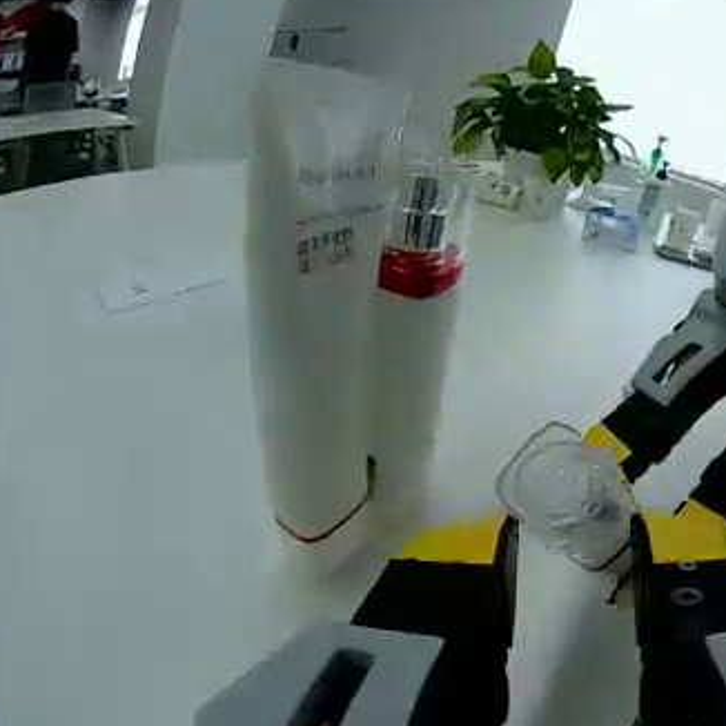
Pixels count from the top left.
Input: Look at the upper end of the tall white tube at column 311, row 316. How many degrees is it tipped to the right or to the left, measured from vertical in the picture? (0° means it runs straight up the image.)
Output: 2° to the right
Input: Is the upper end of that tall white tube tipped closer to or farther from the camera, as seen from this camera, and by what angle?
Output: 33° closer to the camera
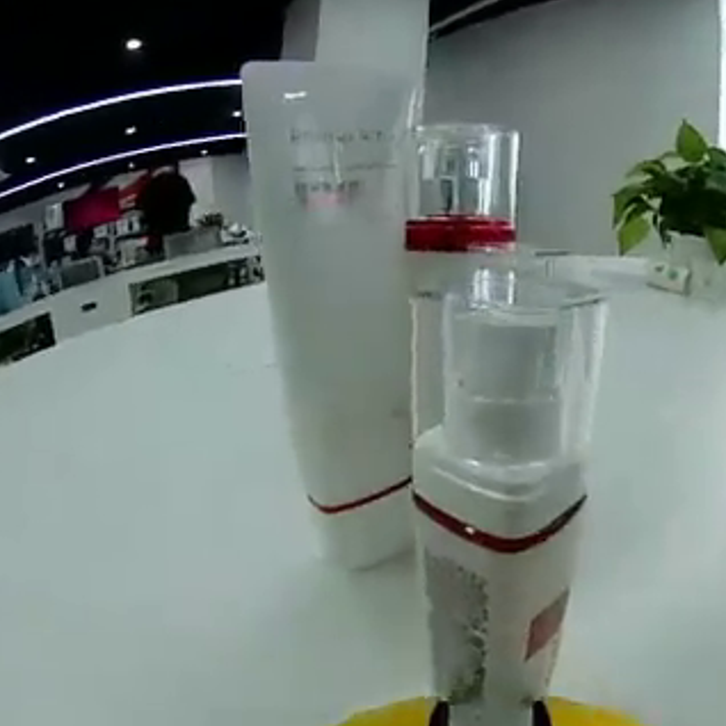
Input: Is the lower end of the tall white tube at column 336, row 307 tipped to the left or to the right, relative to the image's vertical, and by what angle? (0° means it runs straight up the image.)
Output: 3° to the right
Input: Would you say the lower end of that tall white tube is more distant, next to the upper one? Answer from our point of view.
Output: Yep
